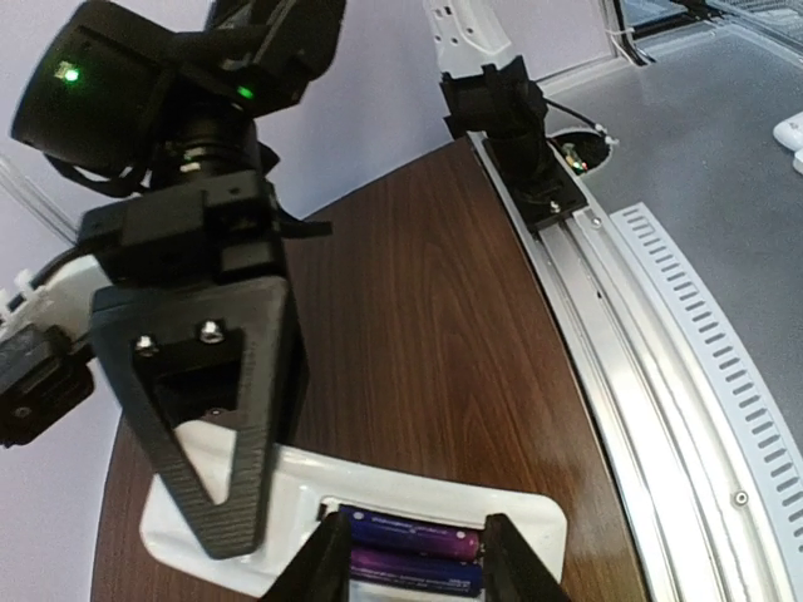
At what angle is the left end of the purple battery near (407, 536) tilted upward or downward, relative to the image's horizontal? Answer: upward by 11°
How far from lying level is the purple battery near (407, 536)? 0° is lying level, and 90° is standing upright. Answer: 34°
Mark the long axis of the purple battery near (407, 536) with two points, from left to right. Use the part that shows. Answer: (337, 520) and (479, 548)
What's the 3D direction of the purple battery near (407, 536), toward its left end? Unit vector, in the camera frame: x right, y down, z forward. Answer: [-0.97, -0.22, 0.04]
